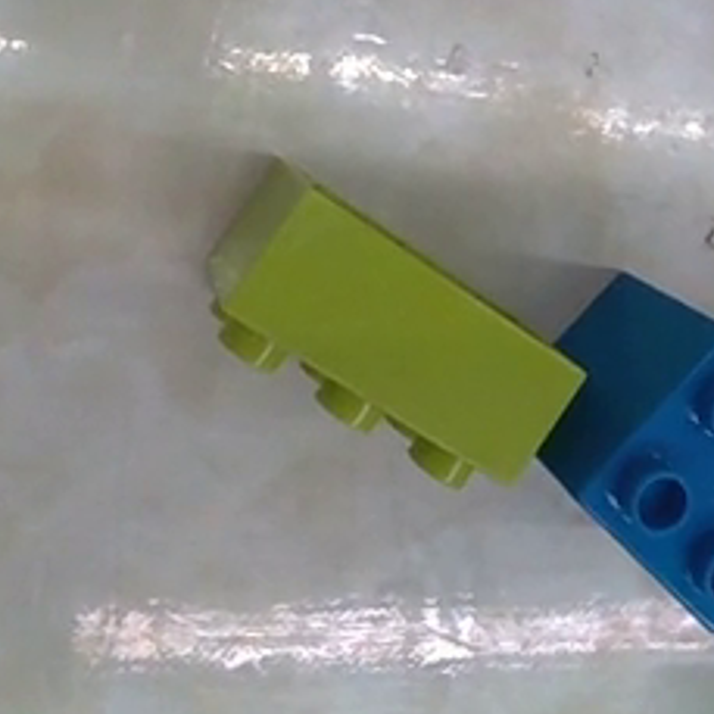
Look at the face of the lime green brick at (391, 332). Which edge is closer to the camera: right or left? the left edge
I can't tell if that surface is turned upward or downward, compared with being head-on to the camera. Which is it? downward
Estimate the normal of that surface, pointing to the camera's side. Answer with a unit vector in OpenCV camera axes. x=0.16, y=0.27, z=-0.95
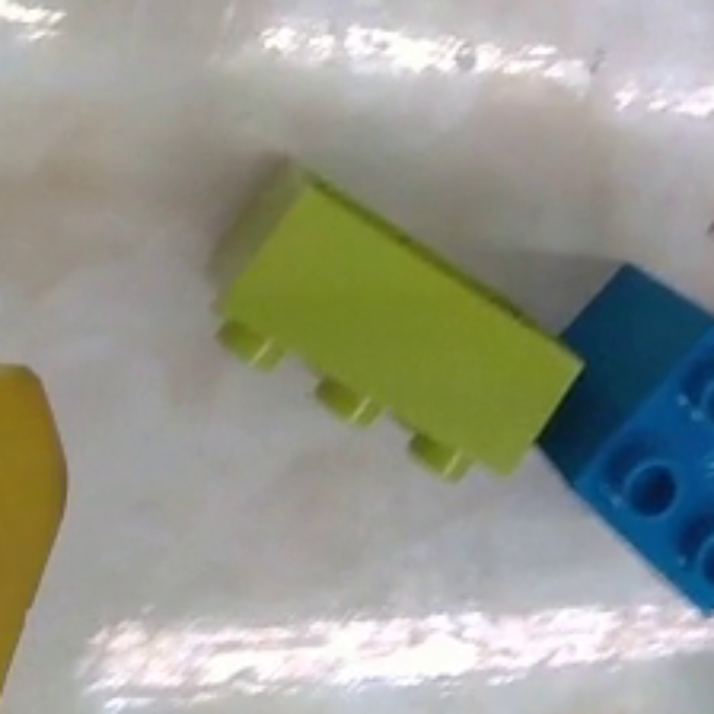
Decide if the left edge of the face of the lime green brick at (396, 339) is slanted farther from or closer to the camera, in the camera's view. closer to the camera
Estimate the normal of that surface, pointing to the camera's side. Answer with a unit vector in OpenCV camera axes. x=0.14, y=0.27, z=-0.95
